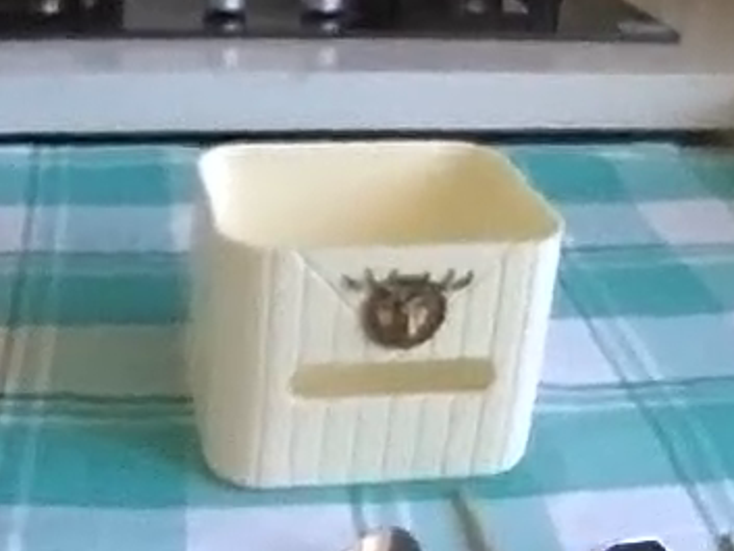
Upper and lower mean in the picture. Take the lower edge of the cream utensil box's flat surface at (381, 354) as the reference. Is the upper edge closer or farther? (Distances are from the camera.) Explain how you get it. Normal (right, down, forward): (0.22, 0.45, -0.87)
Result: closer
